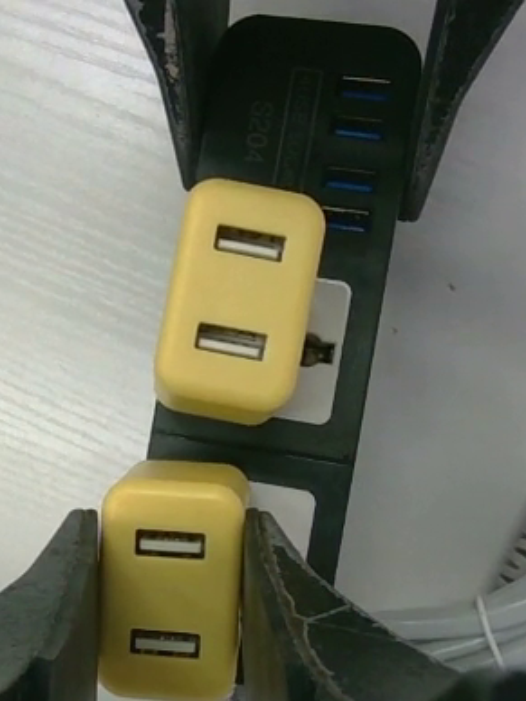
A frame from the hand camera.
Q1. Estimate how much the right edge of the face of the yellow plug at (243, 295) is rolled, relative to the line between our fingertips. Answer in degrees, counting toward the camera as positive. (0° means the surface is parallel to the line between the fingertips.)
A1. 1

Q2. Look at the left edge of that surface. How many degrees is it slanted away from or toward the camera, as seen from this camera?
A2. Toward by 3 degrees

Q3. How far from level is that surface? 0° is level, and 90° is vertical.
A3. 7 degrees

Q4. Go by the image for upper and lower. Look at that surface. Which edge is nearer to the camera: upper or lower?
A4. Lower

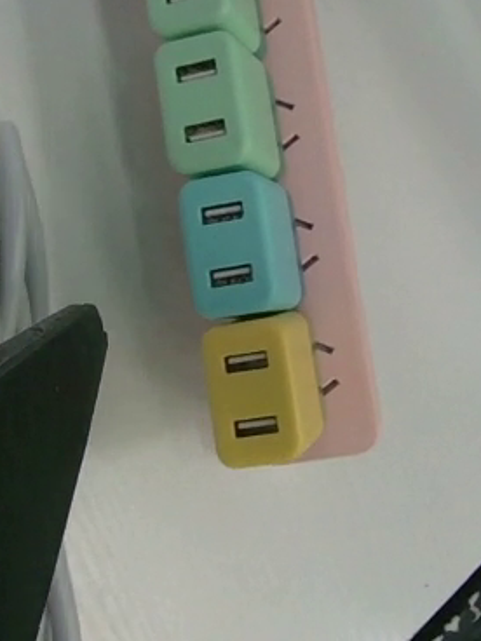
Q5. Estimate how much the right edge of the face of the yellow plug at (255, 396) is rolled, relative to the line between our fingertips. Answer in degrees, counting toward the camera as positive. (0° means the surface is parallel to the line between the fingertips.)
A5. 5

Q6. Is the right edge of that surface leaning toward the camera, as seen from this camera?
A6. Yep

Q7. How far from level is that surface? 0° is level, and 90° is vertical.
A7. 47 degrees

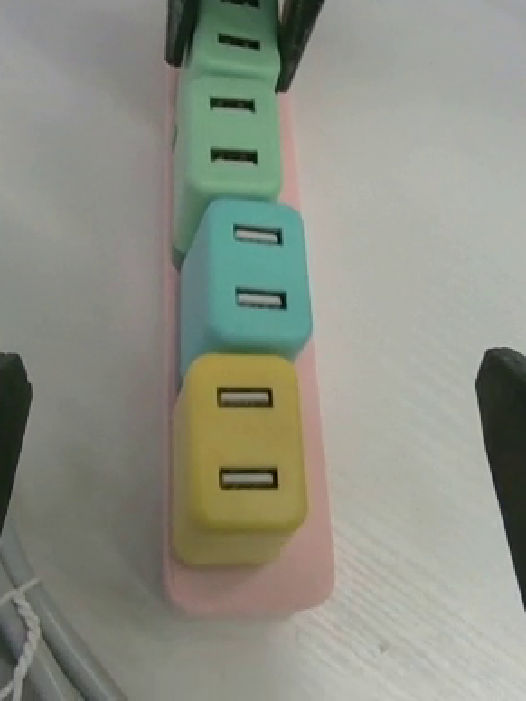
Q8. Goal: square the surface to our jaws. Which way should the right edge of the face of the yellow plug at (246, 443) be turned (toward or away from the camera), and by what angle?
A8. Turn it toward the camera by 10 degrees

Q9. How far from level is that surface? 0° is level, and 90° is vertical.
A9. 3 degrees

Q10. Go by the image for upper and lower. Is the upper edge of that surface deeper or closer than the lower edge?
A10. Deeper

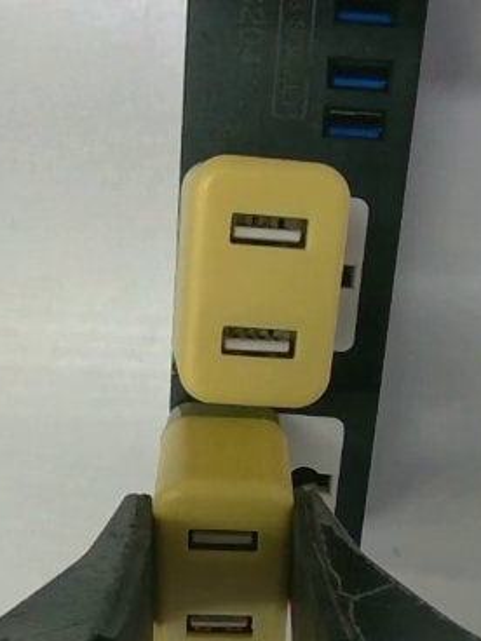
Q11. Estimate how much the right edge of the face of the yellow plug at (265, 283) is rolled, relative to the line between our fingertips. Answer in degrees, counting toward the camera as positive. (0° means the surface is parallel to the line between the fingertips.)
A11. -1

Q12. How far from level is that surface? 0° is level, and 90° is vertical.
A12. 11 degrees

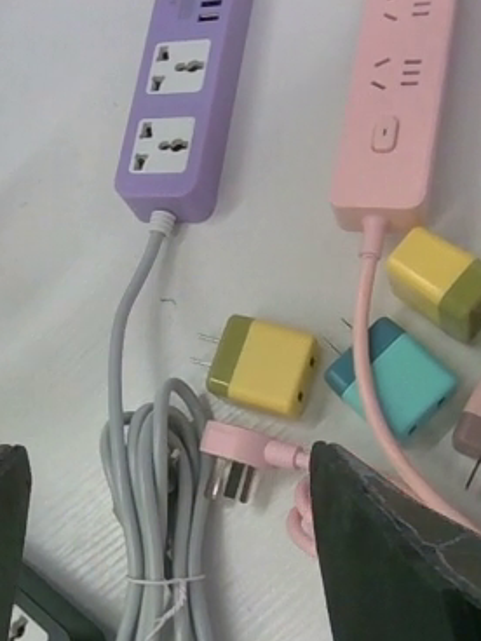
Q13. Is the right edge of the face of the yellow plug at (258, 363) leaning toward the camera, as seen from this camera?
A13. Yep

